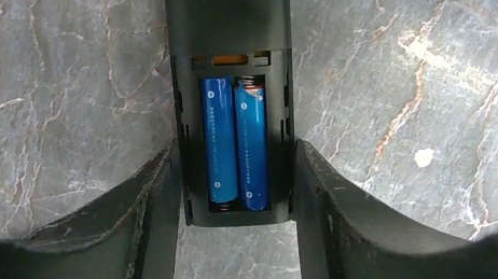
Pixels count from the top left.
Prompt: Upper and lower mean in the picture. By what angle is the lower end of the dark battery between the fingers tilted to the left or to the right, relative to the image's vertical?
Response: Right by 1°.

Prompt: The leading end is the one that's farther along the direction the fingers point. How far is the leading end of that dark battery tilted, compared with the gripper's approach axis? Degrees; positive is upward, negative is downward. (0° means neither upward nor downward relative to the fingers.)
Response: 51

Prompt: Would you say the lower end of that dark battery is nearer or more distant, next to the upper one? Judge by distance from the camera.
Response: More distant.

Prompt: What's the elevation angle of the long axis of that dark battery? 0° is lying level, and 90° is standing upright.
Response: 1°.

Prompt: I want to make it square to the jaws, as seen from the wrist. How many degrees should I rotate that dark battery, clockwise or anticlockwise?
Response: Turn it clockwise by 1°.

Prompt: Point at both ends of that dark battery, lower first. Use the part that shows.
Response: (253, 210) and (251, 76)

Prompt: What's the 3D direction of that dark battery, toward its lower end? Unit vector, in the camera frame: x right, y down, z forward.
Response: x=0.01, y=0.96, z=0.29

